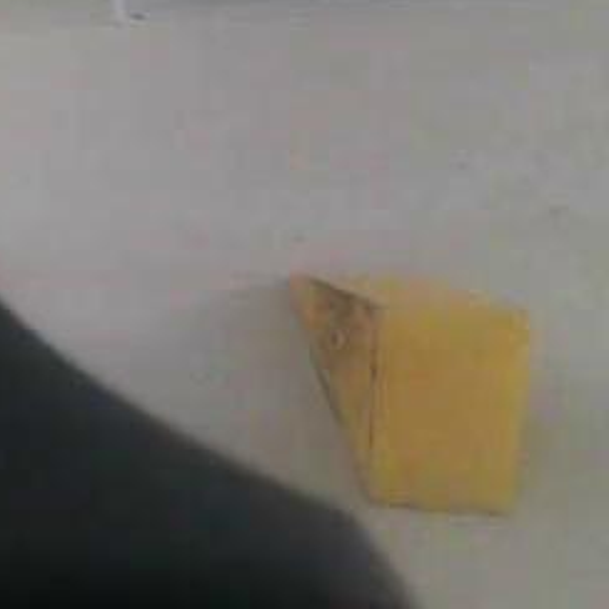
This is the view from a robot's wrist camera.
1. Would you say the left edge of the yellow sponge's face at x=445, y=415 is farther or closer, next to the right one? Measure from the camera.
closer
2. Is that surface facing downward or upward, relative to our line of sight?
down
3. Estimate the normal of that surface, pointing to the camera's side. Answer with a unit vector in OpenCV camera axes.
(0.16, 0.40, -0.90)
